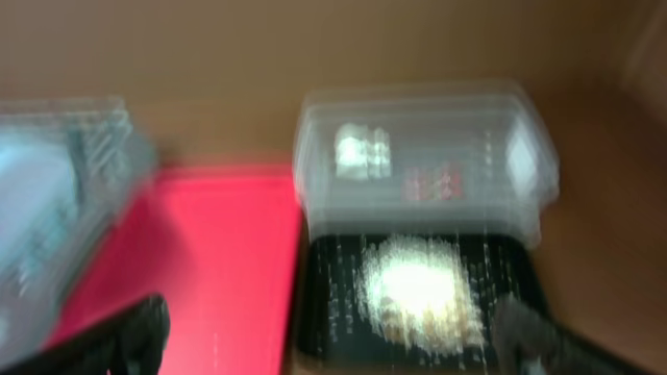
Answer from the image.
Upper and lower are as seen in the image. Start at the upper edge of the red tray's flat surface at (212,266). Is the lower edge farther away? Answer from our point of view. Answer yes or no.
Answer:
No.
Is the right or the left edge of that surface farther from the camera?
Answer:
The left edge.
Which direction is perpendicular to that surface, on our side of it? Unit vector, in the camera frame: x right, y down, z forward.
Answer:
(-0.11, -0.66, -0.75)
